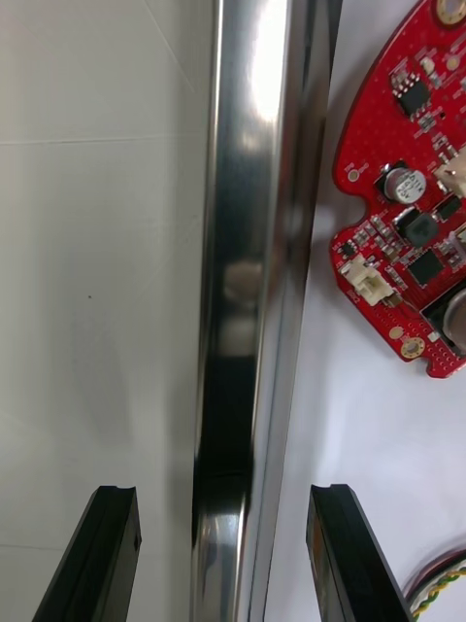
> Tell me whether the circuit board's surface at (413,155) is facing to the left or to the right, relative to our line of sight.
Right
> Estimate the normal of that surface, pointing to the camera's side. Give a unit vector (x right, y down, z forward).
x=0.10, y=0.42, z=-0.90
